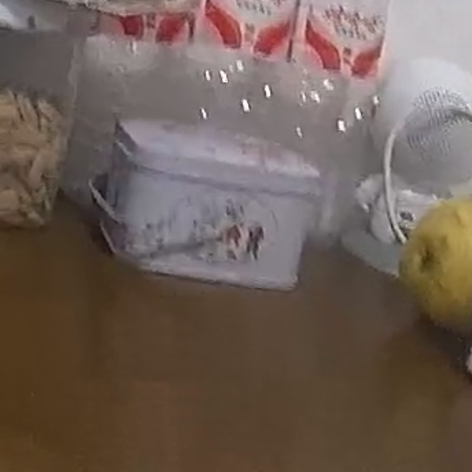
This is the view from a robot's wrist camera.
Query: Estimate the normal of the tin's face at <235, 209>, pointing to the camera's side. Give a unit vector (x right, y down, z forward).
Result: x=0.33, y=0.28, z=-0.90
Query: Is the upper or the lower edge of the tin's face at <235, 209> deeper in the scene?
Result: The lower edge.
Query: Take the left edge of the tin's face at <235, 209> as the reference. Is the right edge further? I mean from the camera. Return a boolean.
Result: True
